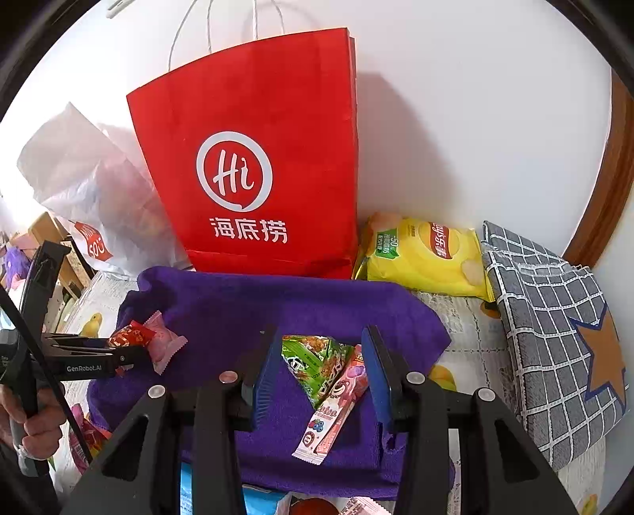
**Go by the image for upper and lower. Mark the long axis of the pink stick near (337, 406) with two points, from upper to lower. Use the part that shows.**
(367, 348) and (304, 461)

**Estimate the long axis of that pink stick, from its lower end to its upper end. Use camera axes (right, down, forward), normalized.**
(0.48, -0.55, 0.68)

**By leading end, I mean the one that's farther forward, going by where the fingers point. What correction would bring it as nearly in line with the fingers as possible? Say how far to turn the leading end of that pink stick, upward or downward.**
turn it 27 degrees down

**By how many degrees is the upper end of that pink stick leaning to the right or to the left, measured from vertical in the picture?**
29 degrees right

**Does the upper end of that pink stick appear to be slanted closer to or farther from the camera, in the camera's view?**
farther

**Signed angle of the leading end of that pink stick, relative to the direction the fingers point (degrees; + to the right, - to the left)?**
31

